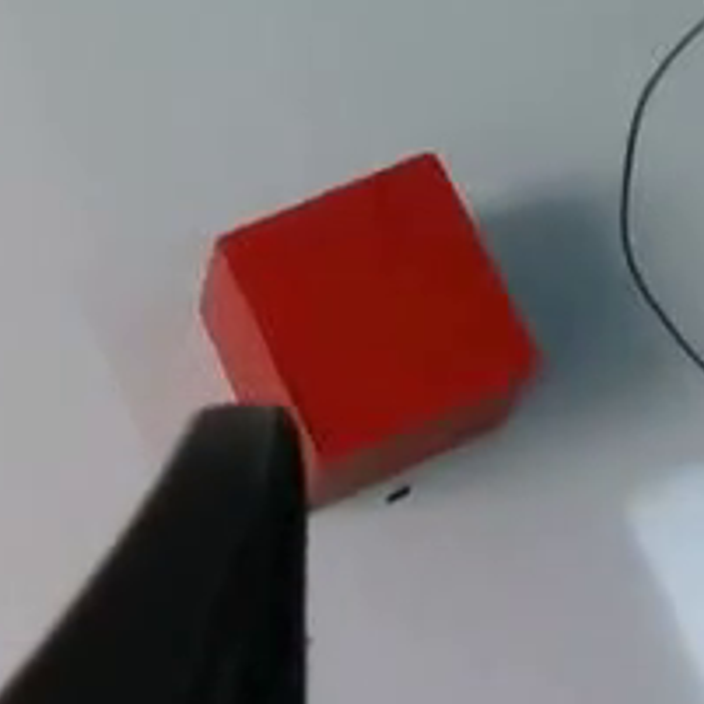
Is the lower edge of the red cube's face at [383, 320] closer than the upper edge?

yes

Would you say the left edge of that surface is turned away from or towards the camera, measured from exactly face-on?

towards the camera

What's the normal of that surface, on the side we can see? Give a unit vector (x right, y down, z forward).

[0.13, -0.28, -0.95]

